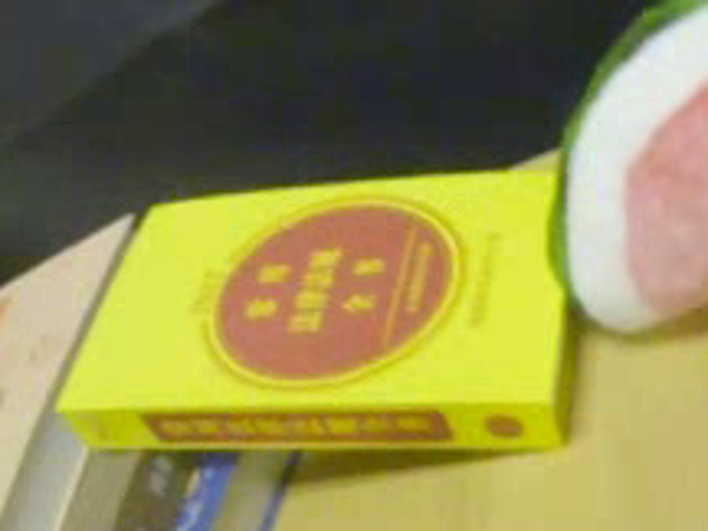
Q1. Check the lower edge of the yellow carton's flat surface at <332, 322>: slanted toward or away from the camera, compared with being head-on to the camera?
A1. toward

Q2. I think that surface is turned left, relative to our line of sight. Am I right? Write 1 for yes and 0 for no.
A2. 1

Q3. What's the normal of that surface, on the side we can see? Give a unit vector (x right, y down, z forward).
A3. (-0.29, -0.67, -0.68)

